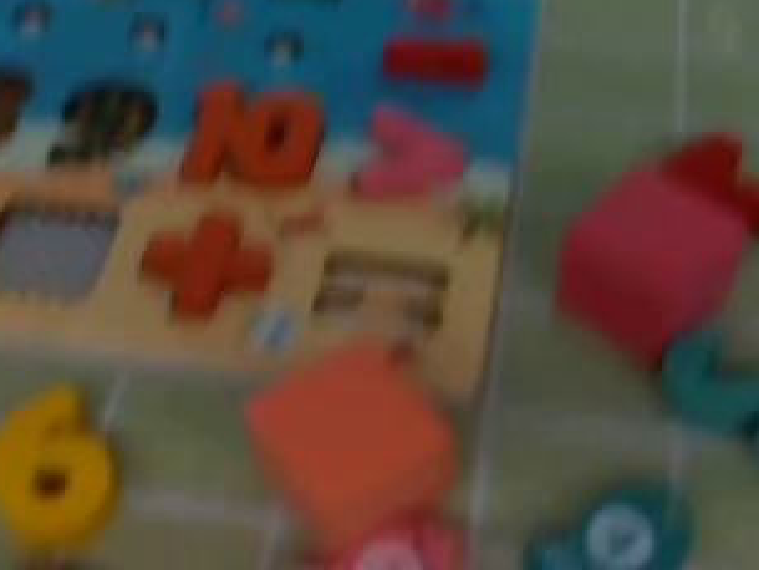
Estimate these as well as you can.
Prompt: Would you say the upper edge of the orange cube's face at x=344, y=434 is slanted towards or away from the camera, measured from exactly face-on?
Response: away from the camera

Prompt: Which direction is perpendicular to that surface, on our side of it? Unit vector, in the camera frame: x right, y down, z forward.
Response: x=0.00, y=-0.60, z=-0.80

